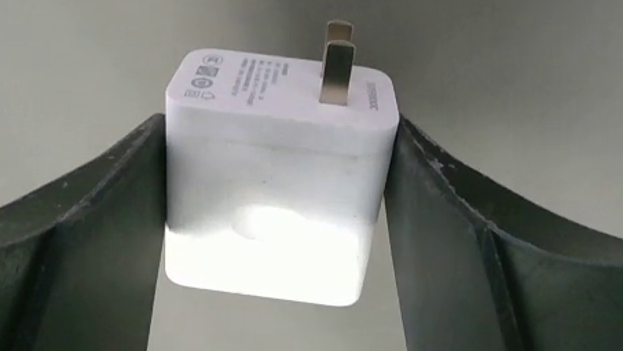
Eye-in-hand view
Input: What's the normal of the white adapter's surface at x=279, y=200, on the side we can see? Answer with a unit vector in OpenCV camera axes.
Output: (-0.04, 0.61, -0.80)
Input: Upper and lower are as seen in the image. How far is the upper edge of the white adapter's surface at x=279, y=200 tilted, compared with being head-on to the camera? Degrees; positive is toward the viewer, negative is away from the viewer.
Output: 40
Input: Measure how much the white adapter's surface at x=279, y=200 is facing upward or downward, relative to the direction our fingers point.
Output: 26 deg up
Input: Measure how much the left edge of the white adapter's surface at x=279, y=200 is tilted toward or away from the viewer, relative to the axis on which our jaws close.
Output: 5 deg away
